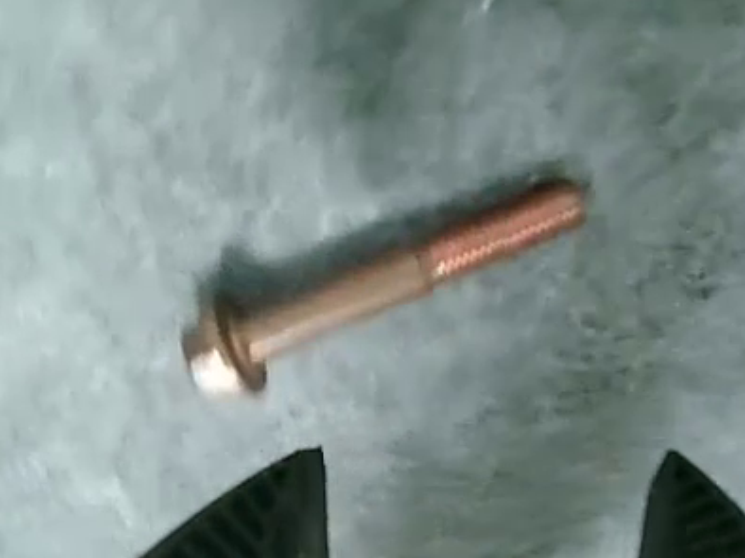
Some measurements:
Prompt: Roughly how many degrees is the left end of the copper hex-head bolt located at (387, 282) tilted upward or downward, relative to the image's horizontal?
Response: 24° downward

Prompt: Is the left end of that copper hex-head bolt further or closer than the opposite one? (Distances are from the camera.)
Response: further

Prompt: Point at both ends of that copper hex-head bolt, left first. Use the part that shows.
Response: (188, 368) and (589, 193)

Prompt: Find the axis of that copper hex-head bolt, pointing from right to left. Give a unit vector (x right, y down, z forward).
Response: x=-0.90, y=0.40, z=0.19

